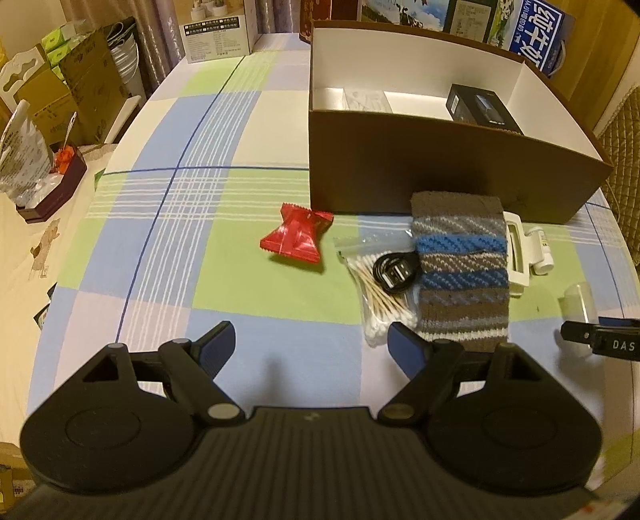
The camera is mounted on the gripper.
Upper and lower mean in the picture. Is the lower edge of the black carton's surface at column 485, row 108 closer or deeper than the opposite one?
Closer.
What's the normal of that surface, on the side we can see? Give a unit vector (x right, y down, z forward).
[-0.03, -0.45, -0.89]
